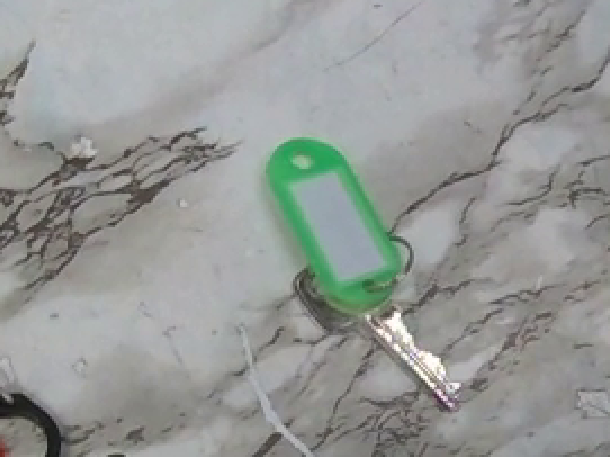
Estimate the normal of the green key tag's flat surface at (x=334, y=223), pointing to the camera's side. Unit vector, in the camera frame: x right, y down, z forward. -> x=0.13, y=-0.49, z=-0.86
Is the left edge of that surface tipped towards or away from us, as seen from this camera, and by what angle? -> 11 degrees towards us
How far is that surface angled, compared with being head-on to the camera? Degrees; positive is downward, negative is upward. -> -30
